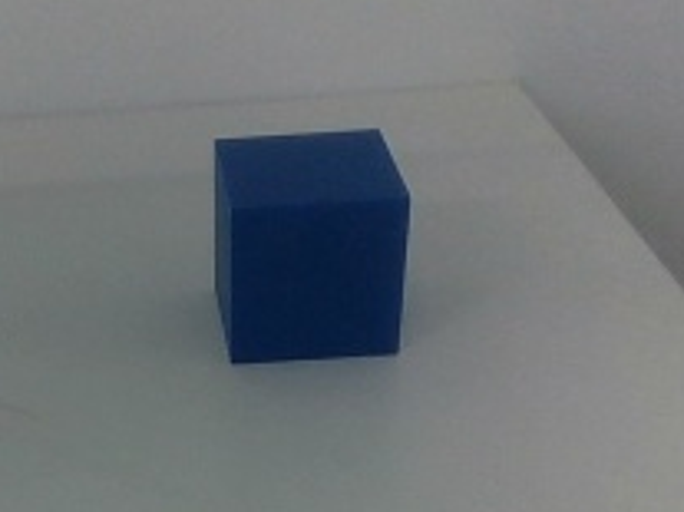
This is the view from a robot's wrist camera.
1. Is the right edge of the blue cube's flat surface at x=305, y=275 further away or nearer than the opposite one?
further away
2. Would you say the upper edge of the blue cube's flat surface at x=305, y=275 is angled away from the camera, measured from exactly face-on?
no
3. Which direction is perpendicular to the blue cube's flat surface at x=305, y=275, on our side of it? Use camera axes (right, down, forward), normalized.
(0.20, 0.44, -0.87)
